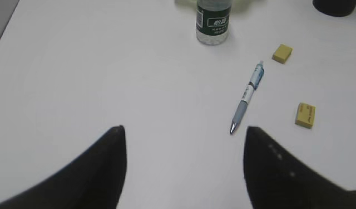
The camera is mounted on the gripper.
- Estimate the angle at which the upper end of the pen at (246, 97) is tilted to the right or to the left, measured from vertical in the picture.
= 25 deg right
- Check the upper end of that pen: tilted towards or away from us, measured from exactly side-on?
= away
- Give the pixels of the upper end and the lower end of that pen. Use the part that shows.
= (263, 61) and (230, 133)
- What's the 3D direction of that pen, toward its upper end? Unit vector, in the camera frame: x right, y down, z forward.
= (0.48, -0.73, 0.48)
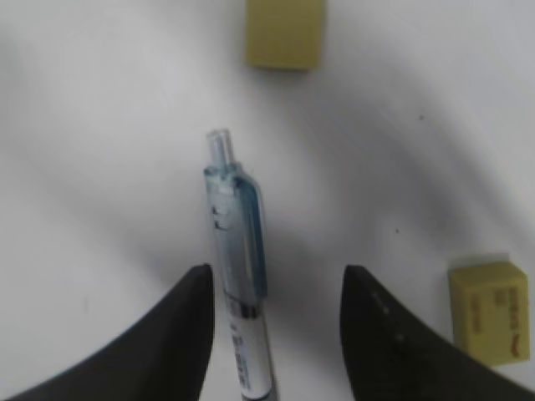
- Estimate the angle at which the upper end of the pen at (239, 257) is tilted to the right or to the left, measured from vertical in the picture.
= 8 deg left
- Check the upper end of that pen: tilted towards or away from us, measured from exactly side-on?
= towards
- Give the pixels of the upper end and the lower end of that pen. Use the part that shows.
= (222, 129) and (258, 400)
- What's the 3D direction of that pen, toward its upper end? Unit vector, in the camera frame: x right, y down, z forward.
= (-0.11, -0.95, -0.28)
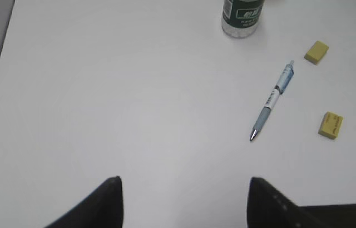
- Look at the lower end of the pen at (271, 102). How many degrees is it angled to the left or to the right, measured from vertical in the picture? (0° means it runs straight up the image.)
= 29 deg left
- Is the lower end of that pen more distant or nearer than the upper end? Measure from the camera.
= nearer
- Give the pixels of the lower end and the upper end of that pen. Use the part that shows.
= (250, 140) and (294, 61)
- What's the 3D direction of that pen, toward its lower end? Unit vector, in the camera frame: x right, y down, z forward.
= (-0.53, 0.78, -0.33)
